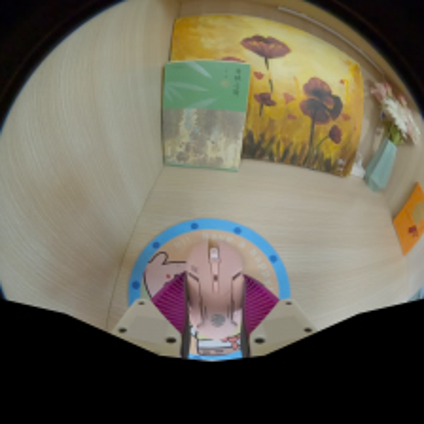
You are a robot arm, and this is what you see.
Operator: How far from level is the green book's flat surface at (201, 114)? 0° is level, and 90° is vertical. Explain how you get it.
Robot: Normal (right, down, forward): x=-0.12, y=0.60, z=-0.79
Up: x=0.01, y=-0.64, z=-0.77
Result: 77°
